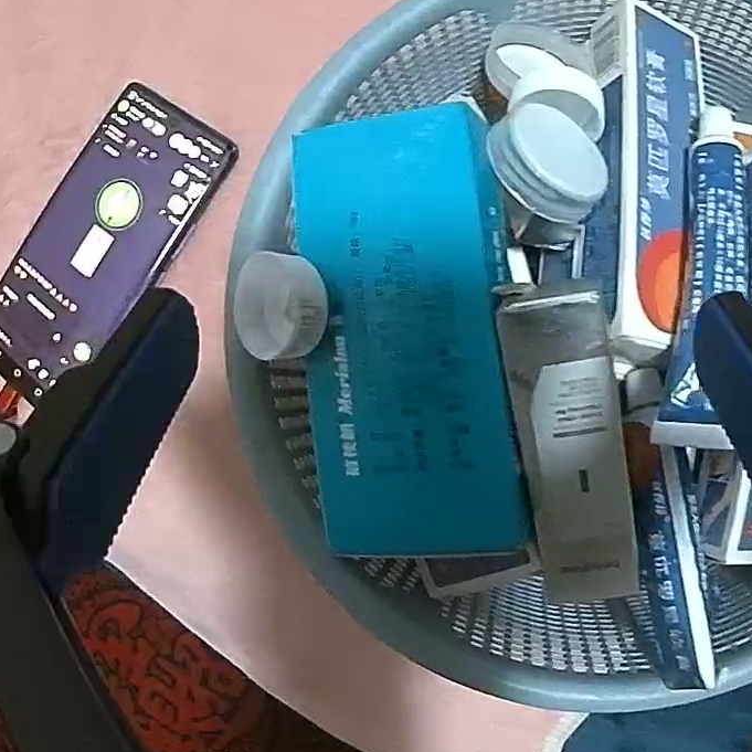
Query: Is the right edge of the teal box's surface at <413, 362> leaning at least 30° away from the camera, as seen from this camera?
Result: No
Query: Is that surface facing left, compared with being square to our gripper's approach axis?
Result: Yes
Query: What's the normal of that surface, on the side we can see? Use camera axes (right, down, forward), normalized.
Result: [-0.35, 0.00, -0.94]
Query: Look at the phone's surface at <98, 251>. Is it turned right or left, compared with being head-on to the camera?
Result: Left
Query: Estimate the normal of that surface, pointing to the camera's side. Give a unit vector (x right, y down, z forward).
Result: [-0.08, -0.01, -1.00]
